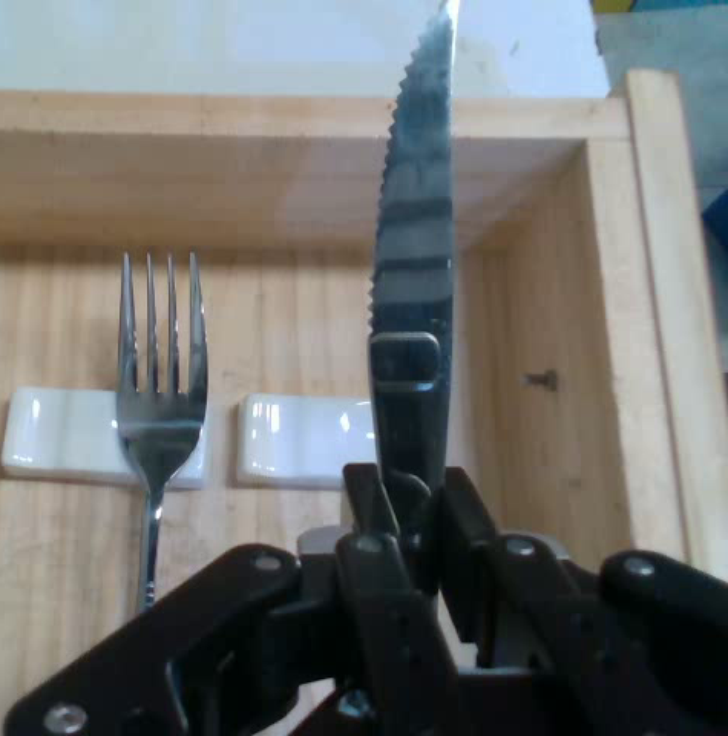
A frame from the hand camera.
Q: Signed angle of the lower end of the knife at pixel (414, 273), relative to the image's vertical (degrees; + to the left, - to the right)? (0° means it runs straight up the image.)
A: 3
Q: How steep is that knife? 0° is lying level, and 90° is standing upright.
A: 23 degrees
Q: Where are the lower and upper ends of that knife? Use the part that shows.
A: (404, 526) and (427, 1)
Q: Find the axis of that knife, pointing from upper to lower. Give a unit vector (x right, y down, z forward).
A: (-0.04, 1.00, 0.08)
